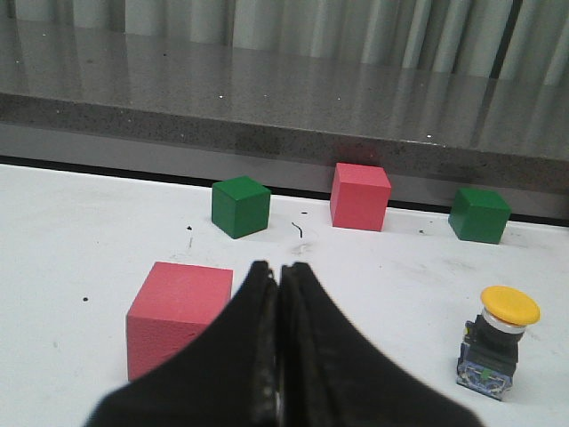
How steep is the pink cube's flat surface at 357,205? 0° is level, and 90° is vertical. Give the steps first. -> Normal (right, down, forward): x=-0.06, y=0.49, z=-0.87
Up: x=0.11, y=-0.87, z=-0.47
Result: 89°
